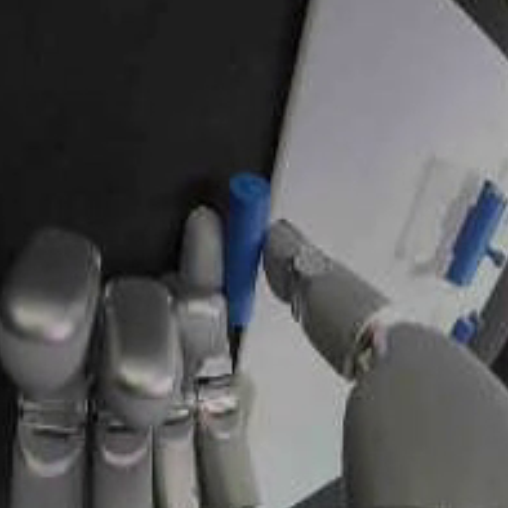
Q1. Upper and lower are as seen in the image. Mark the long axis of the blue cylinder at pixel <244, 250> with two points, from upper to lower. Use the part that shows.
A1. <253, 173> and <236, 326>

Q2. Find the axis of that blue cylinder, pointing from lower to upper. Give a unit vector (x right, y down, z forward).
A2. [0.12, -0.79, -0.60]

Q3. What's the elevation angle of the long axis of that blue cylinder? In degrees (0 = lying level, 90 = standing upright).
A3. 6 deg

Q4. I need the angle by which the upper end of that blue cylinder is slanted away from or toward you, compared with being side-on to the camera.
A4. 38 deg toward

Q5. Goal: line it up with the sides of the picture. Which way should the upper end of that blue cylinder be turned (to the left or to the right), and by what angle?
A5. Turn it 6 deg left

